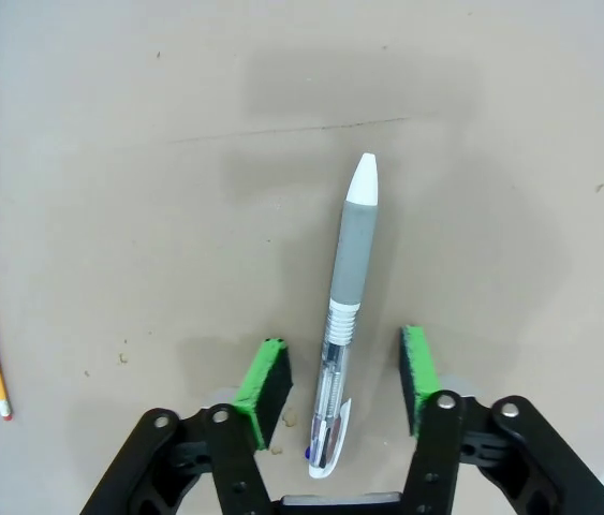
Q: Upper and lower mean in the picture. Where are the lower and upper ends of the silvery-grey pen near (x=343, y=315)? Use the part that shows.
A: (x=319, y=478) and (x=366, y=153)
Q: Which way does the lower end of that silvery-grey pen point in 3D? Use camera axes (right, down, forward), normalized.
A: (-0.09, 0.94, 0.33)
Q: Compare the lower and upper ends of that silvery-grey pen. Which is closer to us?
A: upper
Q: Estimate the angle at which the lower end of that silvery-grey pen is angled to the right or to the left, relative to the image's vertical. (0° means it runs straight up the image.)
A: 8° left
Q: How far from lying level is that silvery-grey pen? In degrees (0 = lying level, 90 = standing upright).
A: 1°
